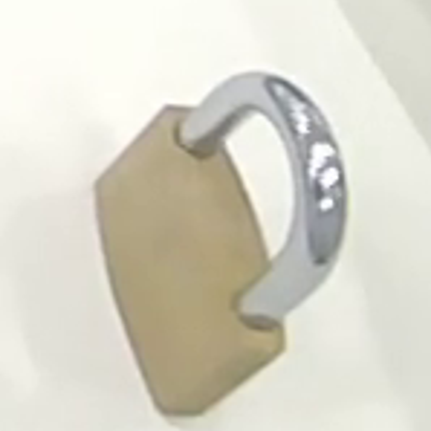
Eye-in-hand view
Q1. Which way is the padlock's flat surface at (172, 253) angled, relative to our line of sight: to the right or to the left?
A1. to the left

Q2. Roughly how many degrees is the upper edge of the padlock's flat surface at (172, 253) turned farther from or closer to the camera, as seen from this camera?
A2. 6° closer to the camera

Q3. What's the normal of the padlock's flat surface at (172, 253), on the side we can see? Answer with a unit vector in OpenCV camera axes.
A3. (-0.81, 0.05, -0.58)

